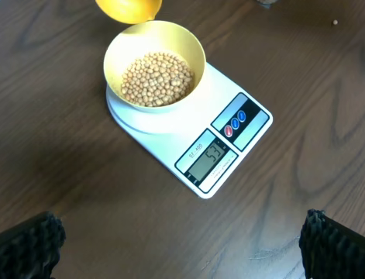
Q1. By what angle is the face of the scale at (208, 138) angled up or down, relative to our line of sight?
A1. Up by 16 degrees

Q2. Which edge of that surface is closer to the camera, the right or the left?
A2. Left

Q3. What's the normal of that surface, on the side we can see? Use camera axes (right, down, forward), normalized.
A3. [0.08, -0.26, -0.96]

